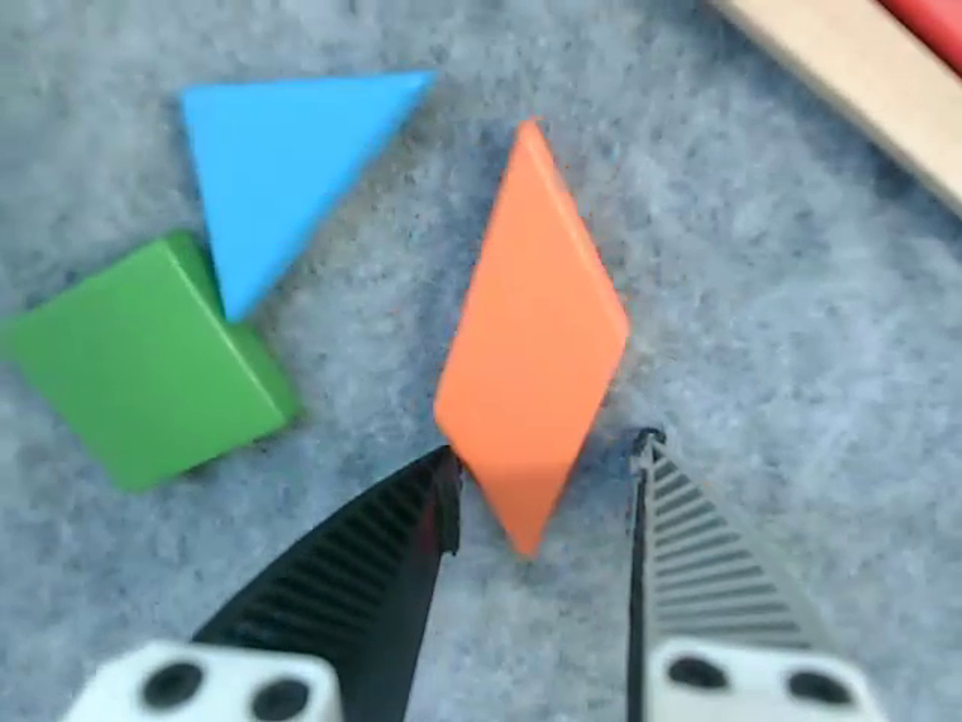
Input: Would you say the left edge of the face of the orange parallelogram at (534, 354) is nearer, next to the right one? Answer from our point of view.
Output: No.
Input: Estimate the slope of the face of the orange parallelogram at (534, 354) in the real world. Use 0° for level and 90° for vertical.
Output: 9 deg.
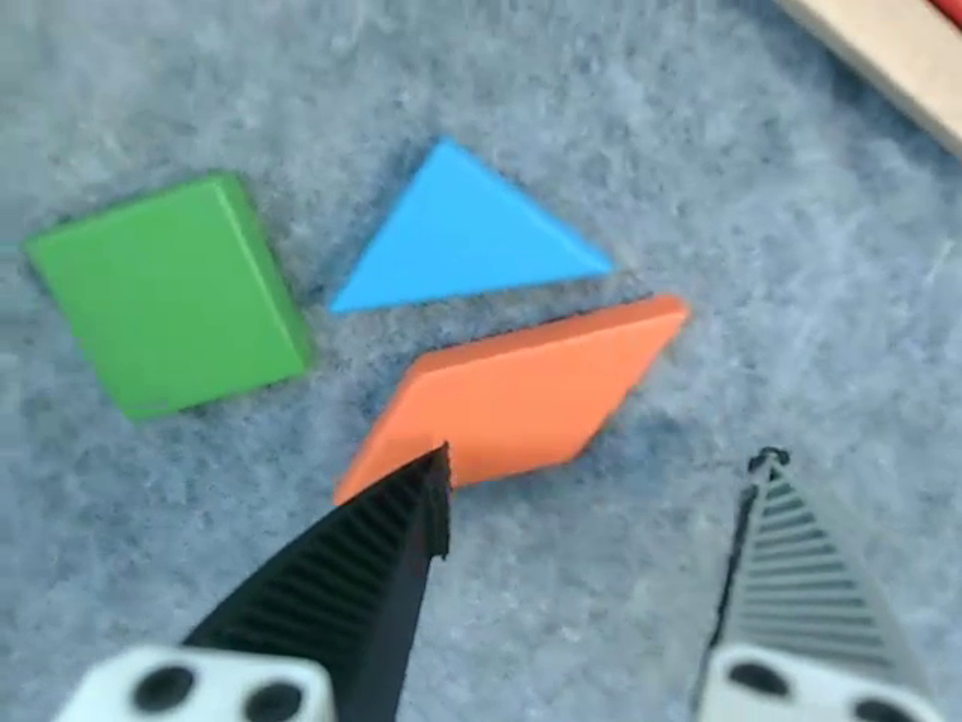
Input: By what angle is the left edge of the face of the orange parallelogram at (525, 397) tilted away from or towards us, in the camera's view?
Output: Towards us by 5 deg.
